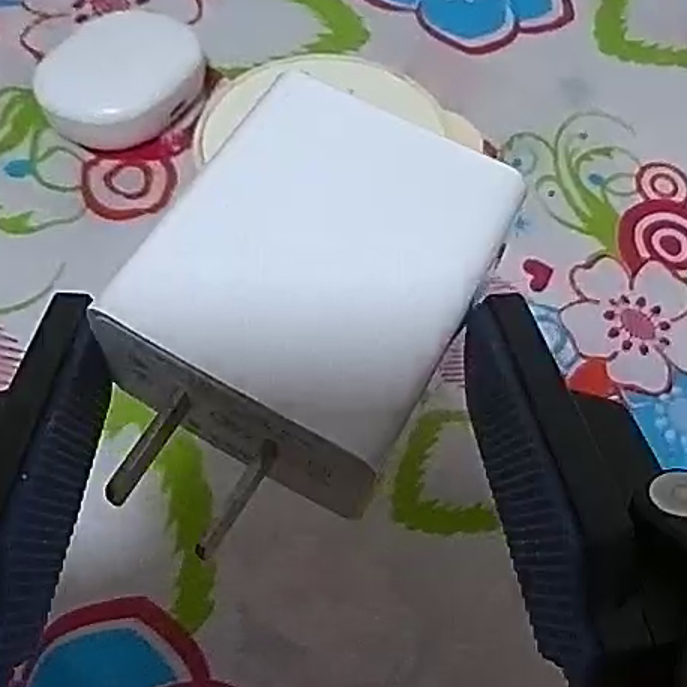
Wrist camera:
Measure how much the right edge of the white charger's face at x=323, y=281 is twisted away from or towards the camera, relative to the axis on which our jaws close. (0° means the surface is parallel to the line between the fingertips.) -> 0°
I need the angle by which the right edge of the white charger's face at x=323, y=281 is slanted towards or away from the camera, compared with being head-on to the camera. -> away by 3°
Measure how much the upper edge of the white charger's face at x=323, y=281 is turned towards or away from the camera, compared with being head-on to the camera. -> away by 28°
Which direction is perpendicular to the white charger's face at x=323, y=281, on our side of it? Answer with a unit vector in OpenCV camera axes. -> x=0.06, y=-0.40, z=-0.91
